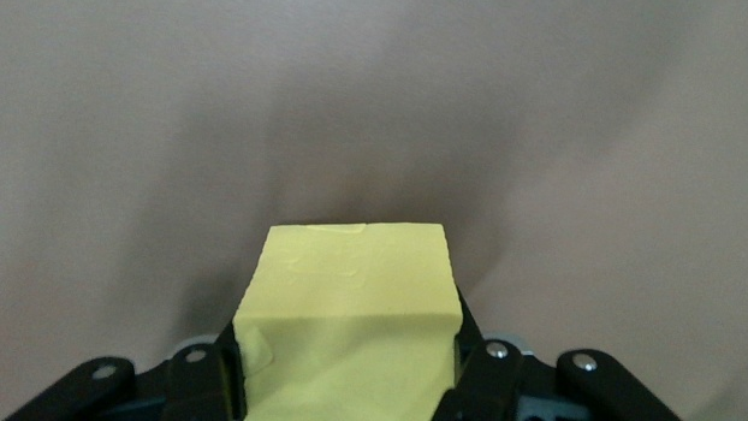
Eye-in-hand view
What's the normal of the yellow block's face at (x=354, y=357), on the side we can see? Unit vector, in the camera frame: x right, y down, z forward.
x=0.02, y=0.34, z=-0.94
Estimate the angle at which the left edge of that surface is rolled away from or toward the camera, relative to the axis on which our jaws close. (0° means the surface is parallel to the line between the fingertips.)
2° toward the camera
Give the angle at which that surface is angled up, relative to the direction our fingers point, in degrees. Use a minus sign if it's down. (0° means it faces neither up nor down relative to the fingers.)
-4
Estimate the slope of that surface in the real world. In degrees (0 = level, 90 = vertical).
4°
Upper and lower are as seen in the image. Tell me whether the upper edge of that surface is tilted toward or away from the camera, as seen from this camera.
Toward the camera
